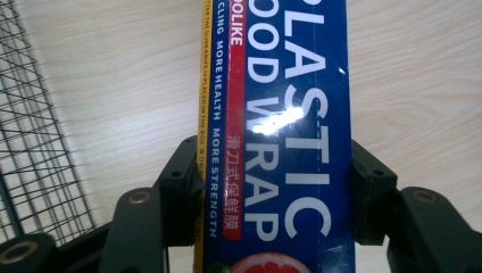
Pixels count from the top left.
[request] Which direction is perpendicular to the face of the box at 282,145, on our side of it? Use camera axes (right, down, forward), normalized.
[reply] x=0.13, y=-0.17, z=-0.98
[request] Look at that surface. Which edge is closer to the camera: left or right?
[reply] Left.
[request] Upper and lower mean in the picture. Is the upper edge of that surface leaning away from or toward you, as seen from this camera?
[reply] Away.
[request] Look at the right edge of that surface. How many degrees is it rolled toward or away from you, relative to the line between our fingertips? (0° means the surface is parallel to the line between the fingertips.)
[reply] 7 degrees away.
